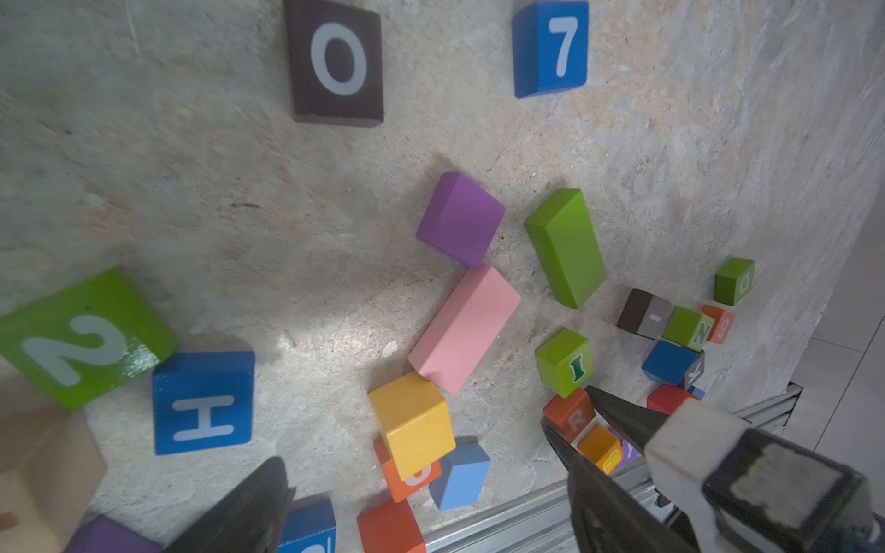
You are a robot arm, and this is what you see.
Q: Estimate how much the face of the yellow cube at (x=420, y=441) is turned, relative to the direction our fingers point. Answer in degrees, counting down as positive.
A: -10
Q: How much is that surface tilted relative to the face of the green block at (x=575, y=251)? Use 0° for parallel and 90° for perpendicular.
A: 2 deg
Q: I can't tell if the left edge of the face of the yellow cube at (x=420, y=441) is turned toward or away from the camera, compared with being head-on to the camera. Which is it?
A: toward
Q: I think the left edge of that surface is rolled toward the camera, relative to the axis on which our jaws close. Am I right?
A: yes
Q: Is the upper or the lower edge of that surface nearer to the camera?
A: upper
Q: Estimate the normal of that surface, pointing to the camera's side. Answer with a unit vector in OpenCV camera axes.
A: [0.44, 0.23, -0.87]
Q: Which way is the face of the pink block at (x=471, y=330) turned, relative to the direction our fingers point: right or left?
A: right
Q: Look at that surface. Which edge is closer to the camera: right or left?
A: left
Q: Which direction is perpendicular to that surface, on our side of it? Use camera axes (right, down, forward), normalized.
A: [0.45, 0.25, -0.86]
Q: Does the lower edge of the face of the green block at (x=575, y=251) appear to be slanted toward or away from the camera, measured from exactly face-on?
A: away
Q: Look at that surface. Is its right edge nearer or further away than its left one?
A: further away
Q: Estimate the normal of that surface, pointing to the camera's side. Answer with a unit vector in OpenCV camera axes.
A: [0.46, 0.26, -0.85]
